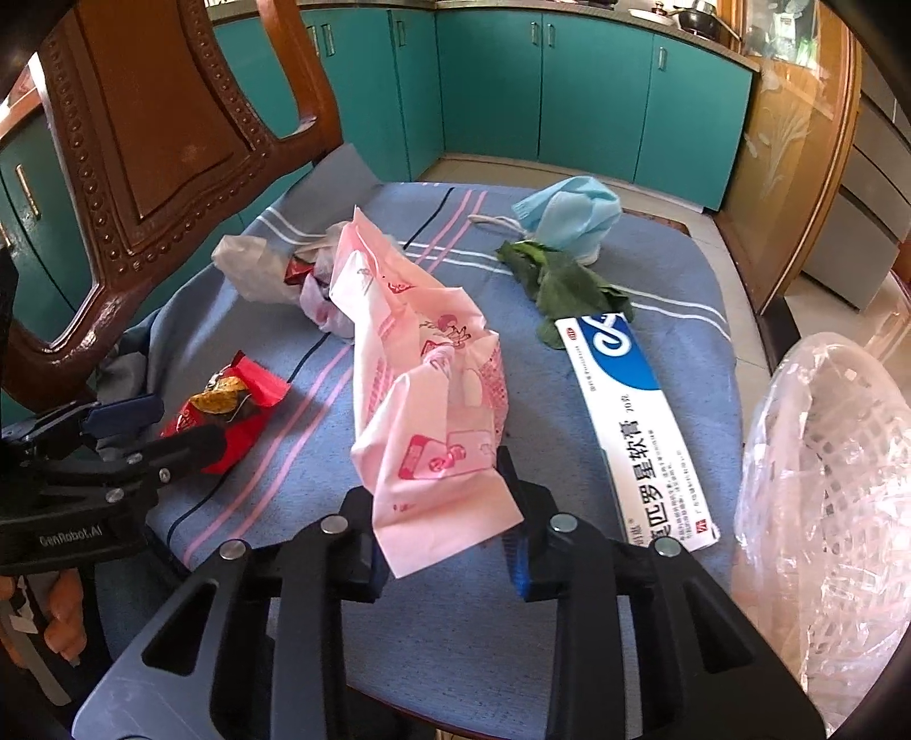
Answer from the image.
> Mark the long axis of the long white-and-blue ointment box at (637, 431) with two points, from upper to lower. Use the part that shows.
(583, 306) and (676, 560)
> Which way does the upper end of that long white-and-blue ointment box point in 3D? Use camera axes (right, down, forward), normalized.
x=-0.10, y=-0.78, z=0.61
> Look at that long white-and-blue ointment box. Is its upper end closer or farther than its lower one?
Farther
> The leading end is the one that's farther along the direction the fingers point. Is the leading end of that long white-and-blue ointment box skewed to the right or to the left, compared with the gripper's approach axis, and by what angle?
To the left by 7 deg
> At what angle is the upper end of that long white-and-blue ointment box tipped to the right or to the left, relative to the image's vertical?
To the left by 20 deg
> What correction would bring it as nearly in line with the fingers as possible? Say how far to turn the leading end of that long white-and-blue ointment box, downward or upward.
Turn it downward by 37 deg
